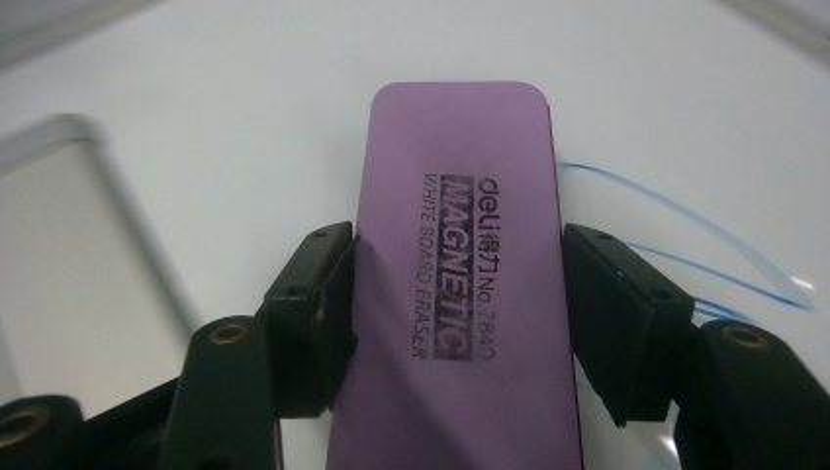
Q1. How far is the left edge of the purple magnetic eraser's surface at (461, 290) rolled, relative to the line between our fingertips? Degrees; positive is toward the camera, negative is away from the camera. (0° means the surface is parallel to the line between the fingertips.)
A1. -3

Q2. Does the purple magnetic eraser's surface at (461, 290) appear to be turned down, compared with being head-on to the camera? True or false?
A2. false

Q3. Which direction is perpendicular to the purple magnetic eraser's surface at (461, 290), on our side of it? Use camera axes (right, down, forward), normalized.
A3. (-0.05, -0.36, -0.93)

